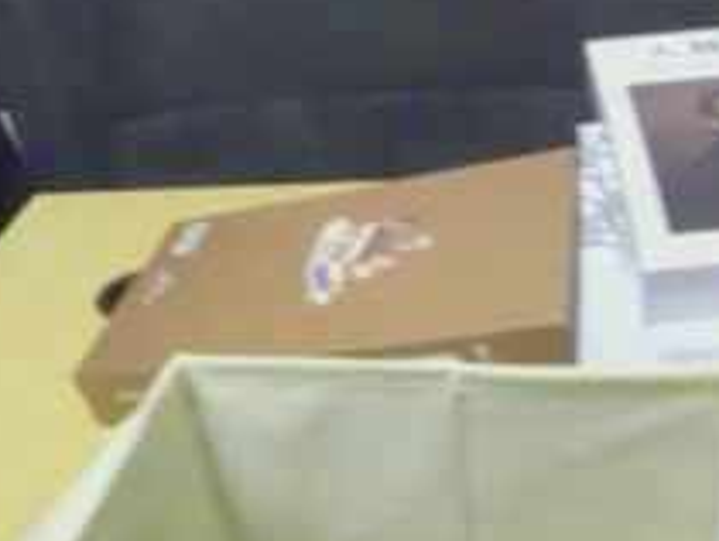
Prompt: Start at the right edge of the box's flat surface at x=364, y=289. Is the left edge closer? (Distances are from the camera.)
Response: no

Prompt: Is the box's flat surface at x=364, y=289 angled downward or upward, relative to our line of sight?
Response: up

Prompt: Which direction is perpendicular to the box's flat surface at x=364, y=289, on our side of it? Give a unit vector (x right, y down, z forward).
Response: (-0.31, -0.80, -0.51)

